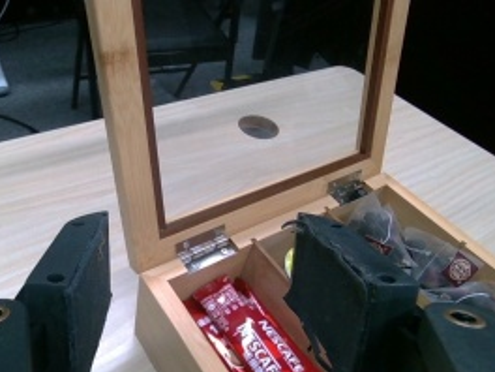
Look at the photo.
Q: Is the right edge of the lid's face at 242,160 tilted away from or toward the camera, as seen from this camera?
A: Away from the camera
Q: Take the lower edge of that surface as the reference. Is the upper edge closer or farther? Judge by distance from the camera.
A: Closer
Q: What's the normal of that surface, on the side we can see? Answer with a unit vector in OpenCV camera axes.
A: (0.68, 0.21, -0.70)
